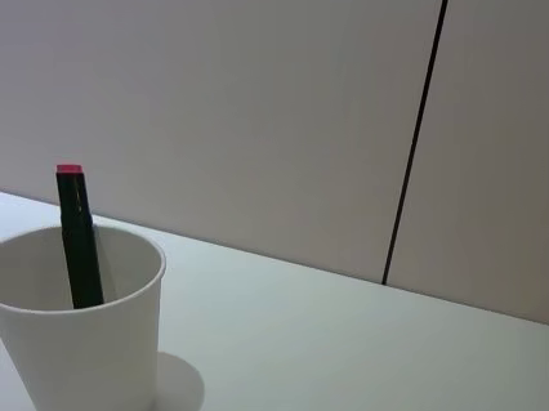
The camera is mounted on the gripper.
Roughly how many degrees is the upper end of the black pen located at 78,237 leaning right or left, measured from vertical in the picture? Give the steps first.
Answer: Ends: upper 67,165; lower 89,306
Result: left by 9 degrees
